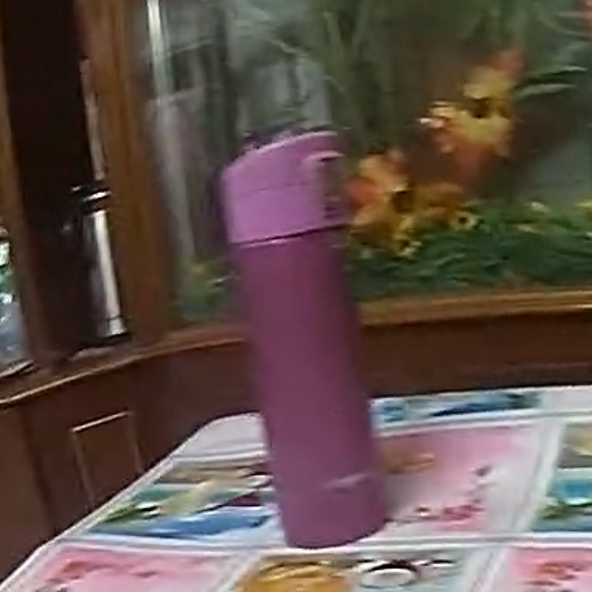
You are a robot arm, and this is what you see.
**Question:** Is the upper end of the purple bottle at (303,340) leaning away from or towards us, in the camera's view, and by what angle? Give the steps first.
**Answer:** Ends: upper (270,138); lower (345,544)
Axis, lower to upper (right, down, forward): [-0.20, -0.97, -0.15]
Result: 12 degrees towards

